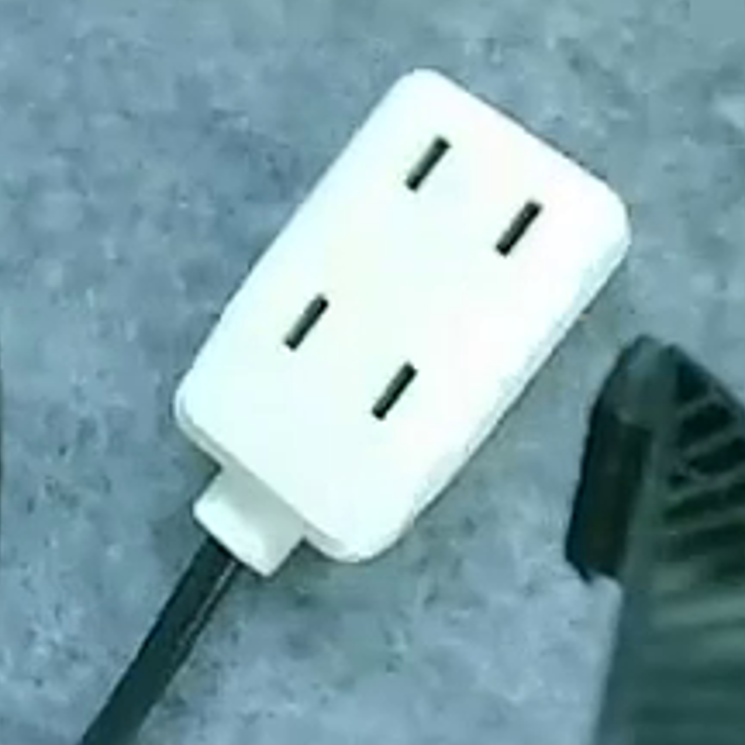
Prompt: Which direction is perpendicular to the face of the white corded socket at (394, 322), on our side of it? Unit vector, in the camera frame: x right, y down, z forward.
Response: [-0.15, 0.01, -0.99]

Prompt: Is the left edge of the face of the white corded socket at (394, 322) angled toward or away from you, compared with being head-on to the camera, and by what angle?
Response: away from me by 8 degrees

